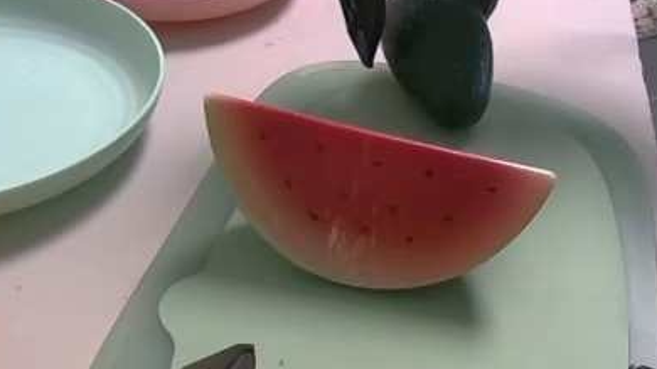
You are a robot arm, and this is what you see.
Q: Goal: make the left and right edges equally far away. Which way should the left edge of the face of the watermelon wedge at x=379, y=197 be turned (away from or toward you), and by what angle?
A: Turn it toward me by 6°.
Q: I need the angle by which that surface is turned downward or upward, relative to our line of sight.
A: Down by 21°.
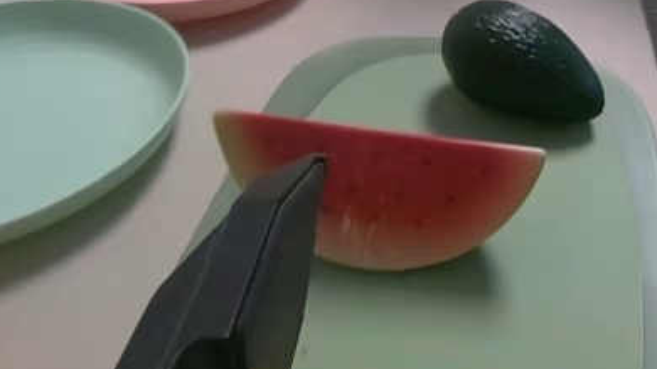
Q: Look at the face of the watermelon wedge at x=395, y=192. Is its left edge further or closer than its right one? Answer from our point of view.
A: Further.
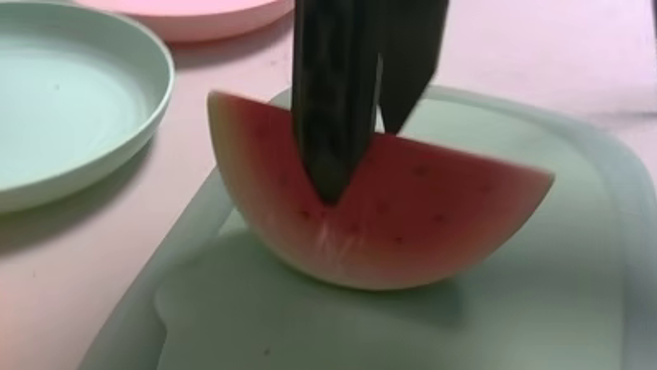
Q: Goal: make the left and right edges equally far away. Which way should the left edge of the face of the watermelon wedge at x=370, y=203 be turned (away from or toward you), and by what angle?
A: Turn it toward me by 7°.
